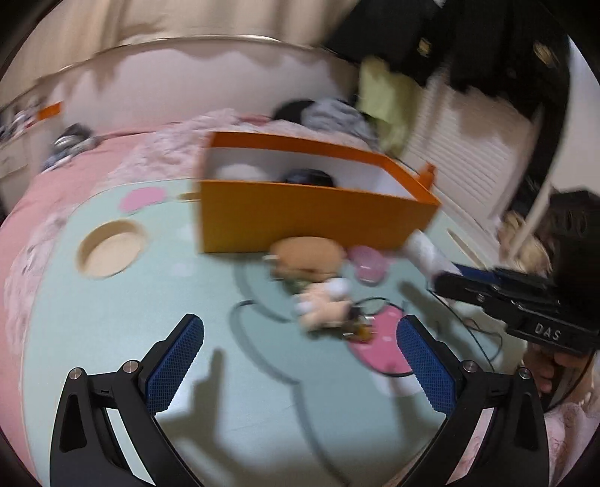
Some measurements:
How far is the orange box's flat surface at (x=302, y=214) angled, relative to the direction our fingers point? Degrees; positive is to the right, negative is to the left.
16
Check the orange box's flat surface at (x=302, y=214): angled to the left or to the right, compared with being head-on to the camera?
to the right
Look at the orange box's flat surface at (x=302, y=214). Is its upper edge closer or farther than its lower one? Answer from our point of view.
closer
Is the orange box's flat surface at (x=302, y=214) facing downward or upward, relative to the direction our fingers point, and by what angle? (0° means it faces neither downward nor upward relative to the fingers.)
downward by 32 degrees
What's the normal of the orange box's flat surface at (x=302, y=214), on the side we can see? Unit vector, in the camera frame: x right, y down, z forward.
(0.25, 0.69, -0.68)
